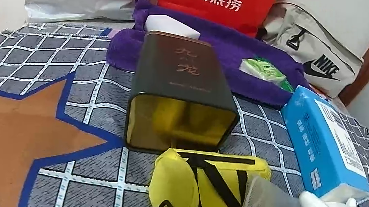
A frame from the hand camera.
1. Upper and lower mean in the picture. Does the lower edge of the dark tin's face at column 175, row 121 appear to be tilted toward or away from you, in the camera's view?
Away from me
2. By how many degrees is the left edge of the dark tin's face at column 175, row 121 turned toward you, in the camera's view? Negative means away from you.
3
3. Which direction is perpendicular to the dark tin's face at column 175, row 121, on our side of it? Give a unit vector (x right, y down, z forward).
x=0.06, y=0.64, z=-0.76
